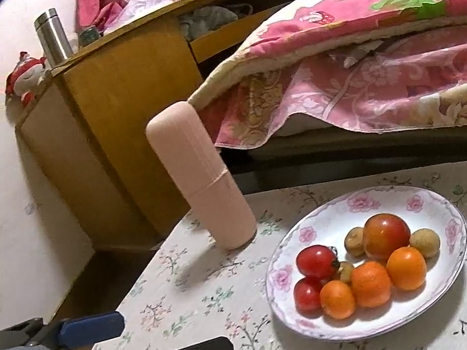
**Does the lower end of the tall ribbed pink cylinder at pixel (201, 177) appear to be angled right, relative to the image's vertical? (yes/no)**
yes

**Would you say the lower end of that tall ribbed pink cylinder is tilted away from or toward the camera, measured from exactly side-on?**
away from the camera

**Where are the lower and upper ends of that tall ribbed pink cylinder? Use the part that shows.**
(243, 245) and (163, 110)

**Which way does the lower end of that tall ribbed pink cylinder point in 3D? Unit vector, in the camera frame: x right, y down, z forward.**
x=0.46, y=0.80, z=0.39

